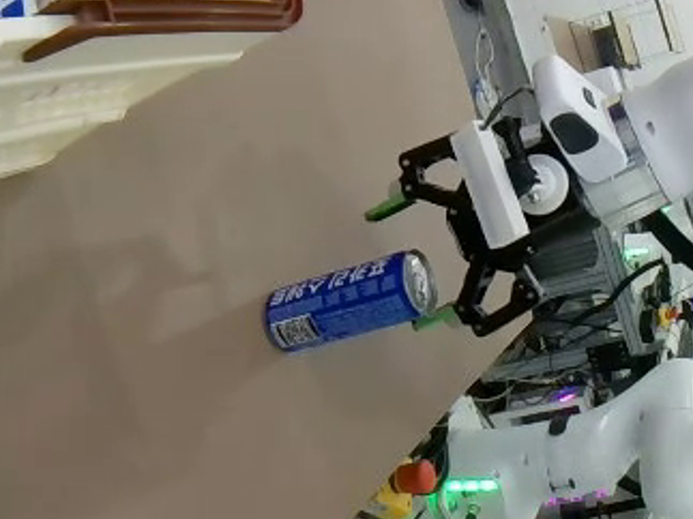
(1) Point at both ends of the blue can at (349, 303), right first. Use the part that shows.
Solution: (434, 279) and (265, 327)
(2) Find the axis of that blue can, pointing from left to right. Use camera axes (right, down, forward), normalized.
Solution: [0.85, -0.26, -0.46]
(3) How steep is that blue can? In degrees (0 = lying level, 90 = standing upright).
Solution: 87°.
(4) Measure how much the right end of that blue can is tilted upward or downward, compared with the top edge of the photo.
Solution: Upward by 16°.
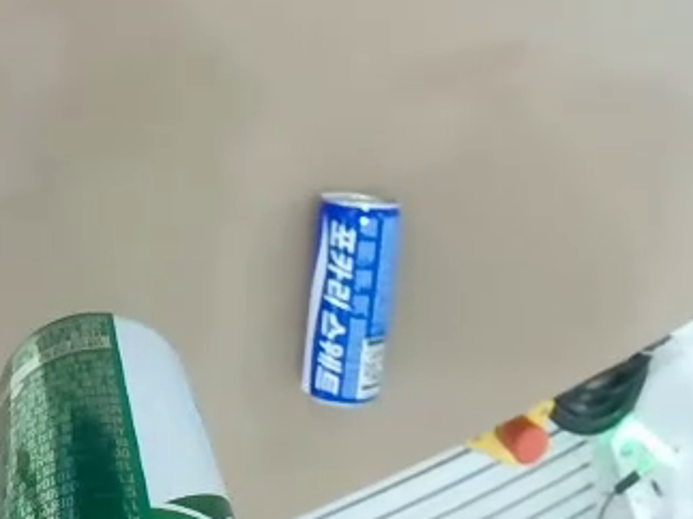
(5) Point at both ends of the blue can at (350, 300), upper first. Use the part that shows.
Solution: (360, 195) and (337, 405)
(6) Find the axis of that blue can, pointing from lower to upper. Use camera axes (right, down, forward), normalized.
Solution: [0.11, -0.98, -0.19]
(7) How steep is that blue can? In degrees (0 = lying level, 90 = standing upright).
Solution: 0°.
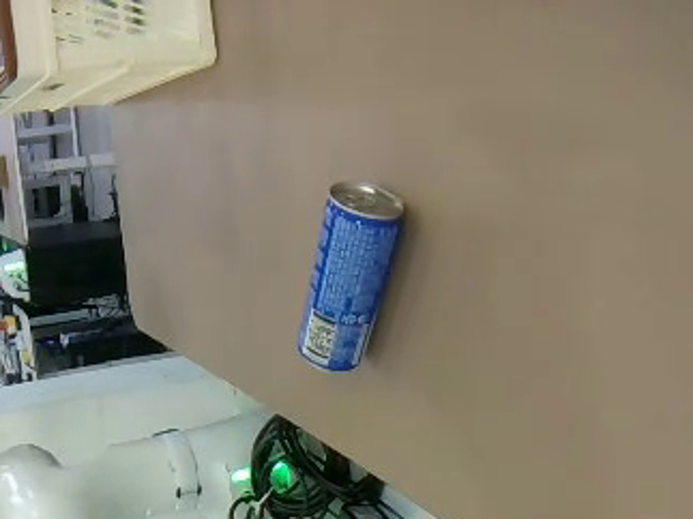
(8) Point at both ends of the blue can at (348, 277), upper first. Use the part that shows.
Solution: (371, 184) and (324, 369)
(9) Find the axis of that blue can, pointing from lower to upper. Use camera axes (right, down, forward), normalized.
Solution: [0.22, -0.86, -0.45]
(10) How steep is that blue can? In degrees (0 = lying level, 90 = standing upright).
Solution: 1°.
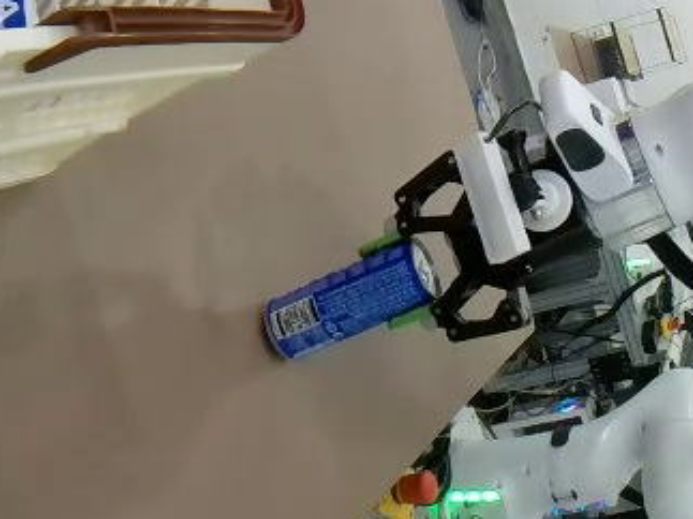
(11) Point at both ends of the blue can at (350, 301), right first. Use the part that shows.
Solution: (433, 266) and (268, 337)
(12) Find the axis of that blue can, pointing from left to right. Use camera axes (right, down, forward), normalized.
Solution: [0.86, -0.37, -0.35]
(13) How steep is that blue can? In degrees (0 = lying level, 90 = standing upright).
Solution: 78°.
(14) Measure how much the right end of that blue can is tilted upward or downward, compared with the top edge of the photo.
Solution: Upward by 23°.
